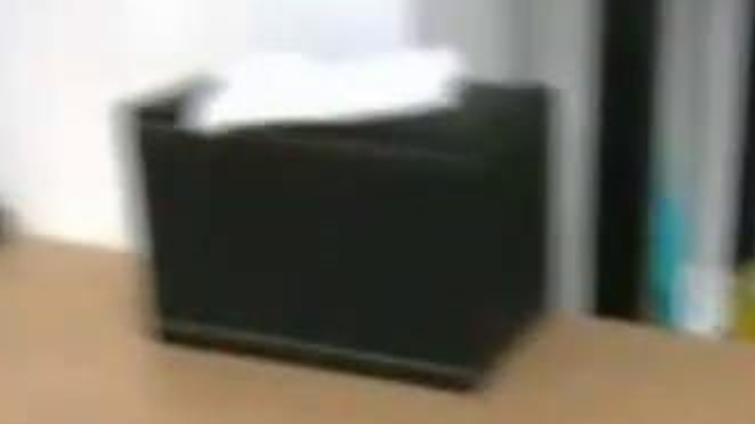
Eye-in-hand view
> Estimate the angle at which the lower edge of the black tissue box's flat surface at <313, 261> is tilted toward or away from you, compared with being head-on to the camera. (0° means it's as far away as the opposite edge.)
Away by 25 degrees
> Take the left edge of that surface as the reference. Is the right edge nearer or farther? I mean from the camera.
Nearer
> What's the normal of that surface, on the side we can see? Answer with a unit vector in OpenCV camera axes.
(-0.29, 0.37, -0.88)
